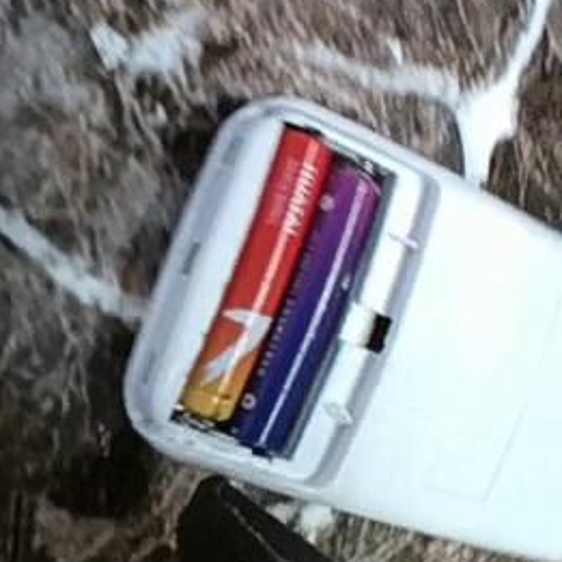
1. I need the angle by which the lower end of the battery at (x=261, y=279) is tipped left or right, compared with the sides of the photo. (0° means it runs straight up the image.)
Left by 22°
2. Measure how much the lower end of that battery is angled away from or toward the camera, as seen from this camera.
Toward the camera by 2°
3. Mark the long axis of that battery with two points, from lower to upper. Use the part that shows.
(x=198, y=418) and (x=314, y=135)
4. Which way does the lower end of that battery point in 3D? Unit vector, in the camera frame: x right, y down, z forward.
(-0.38, 0.92, -0.04)
